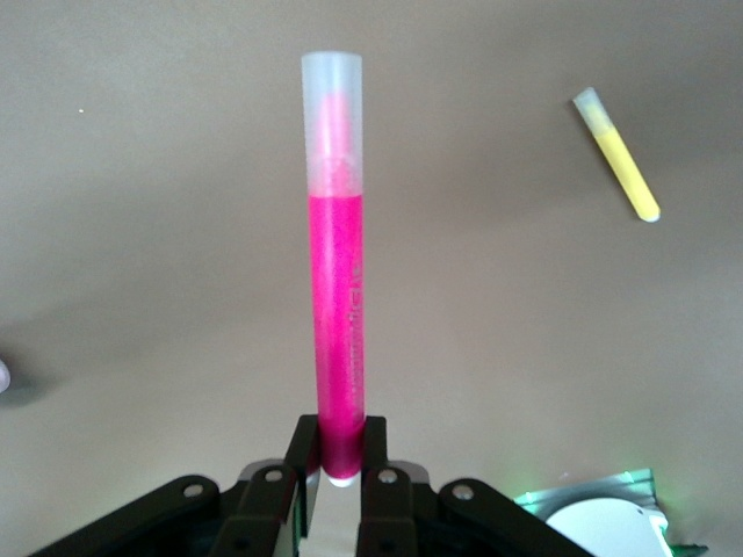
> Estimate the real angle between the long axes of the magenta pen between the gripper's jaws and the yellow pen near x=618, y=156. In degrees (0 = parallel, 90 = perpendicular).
41 deg
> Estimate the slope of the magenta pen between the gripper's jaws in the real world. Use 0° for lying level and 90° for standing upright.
13 deg
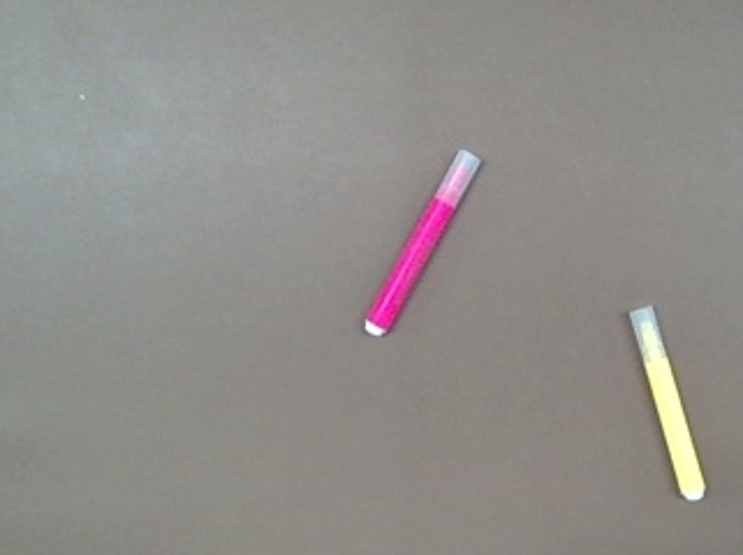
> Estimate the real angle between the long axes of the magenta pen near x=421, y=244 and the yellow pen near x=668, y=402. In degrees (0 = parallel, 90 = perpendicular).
47 deg
